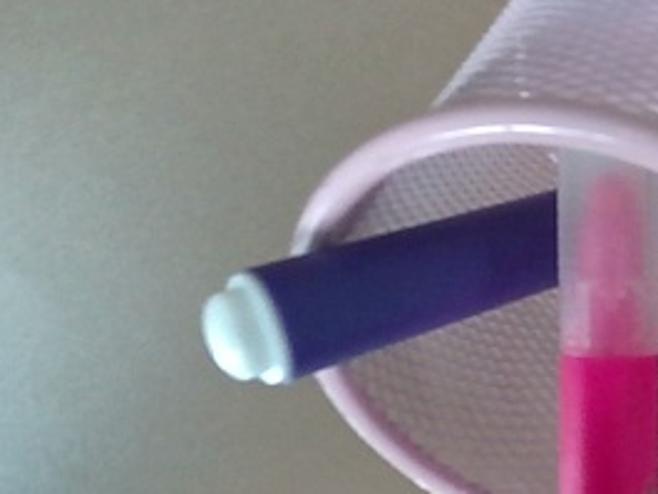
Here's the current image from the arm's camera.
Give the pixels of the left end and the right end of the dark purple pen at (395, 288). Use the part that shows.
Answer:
(207, 345) and (568, 235)
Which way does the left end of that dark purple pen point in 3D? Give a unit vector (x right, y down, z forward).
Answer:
[-0.90, 0.27, -0.35]
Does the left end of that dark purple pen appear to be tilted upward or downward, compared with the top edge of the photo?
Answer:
down
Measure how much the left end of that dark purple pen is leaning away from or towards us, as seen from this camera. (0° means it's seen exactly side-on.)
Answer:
towards by 24°
